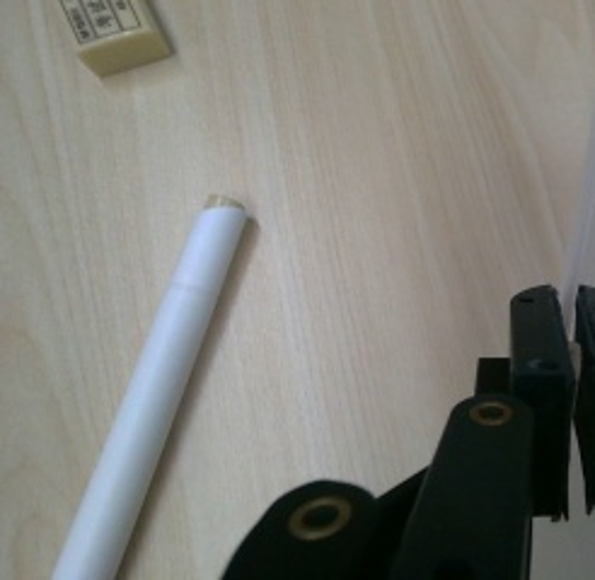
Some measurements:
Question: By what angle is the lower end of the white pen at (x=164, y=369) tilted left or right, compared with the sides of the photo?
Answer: Left by 22°

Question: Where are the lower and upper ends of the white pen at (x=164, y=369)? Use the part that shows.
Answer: (x=80, y=579) and (x=231, y=199)

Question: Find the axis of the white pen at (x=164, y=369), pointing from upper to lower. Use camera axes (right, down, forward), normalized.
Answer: x=-0.30, y=0.94, z=-0.16

